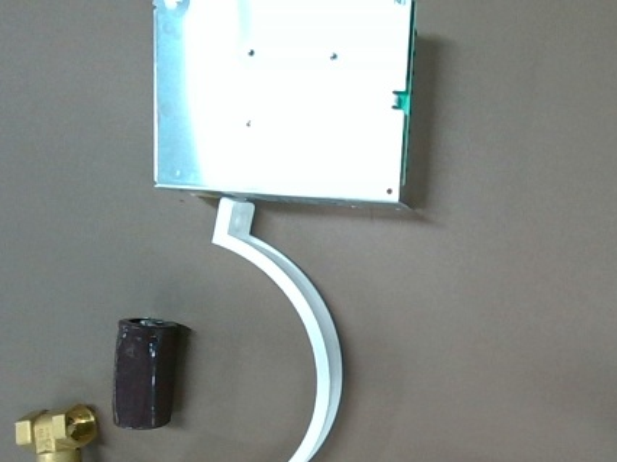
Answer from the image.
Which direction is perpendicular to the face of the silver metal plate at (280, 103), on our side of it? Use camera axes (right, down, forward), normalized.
x=-0.37, y=-0.06, z=-0.93

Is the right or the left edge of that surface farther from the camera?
left

